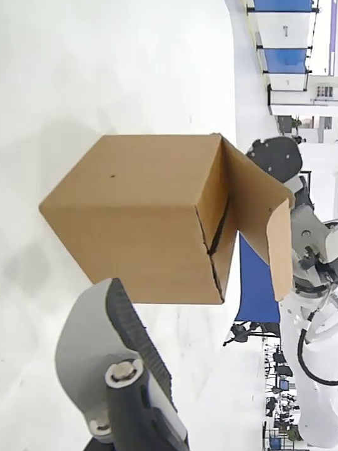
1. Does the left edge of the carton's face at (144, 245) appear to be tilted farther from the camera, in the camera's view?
Yes.
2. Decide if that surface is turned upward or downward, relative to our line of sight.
Down.
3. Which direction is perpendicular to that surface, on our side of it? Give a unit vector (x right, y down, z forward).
[-0.25, 0.63, -0.74]
